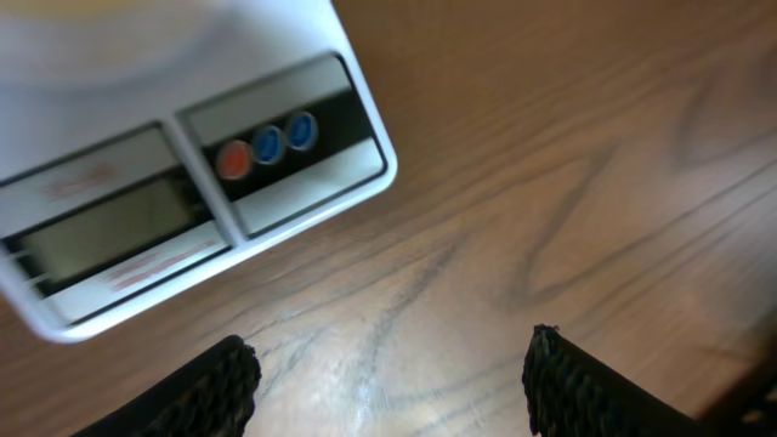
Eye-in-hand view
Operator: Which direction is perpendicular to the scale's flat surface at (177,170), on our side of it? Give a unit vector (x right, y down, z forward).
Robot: [0.31, 0.14, -0.94]
